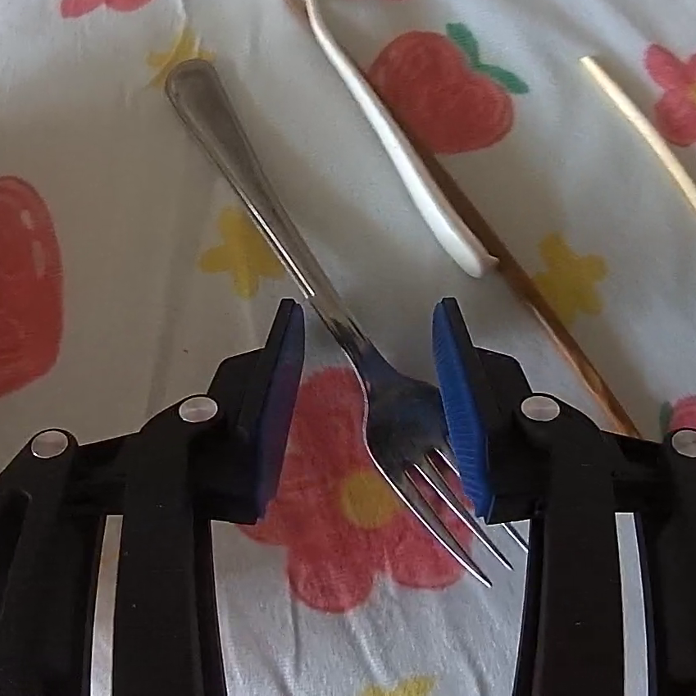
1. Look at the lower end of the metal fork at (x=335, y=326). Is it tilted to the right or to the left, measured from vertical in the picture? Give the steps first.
Ends: lower (x=503, y=575); upper (x=187, y=59)
Result: to the right
